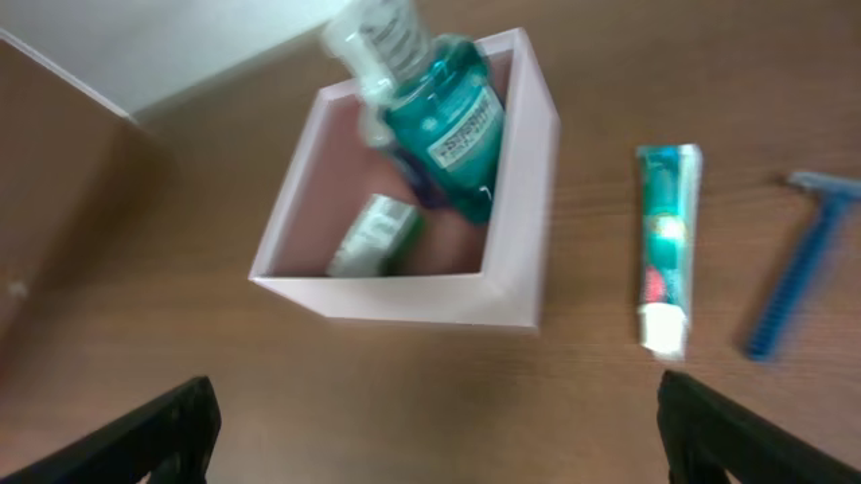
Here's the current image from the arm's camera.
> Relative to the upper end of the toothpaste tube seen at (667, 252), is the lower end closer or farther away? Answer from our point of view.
Closer.
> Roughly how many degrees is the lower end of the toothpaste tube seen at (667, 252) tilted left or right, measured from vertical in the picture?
Left by 2°.
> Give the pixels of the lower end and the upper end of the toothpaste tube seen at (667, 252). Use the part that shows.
(663, 359) and (670, 145)
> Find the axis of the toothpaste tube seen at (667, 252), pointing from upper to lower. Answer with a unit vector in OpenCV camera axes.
(-0.25, 0.88, -0.40)
